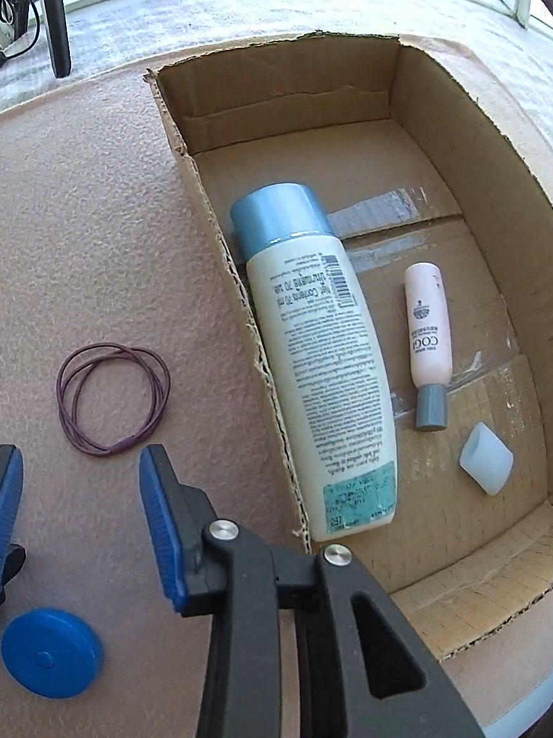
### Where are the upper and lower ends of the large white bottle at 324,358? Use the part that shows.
264,187 and 352,536

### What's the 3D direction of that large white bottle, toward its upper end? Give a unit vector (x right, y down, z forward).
x=-0.24, y=-0.96, z=0.15

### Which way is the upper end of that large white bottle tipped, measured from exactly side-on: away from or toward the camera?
away

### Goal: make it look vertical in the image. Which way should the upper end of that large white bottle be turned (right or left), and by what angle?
turn it 14° right

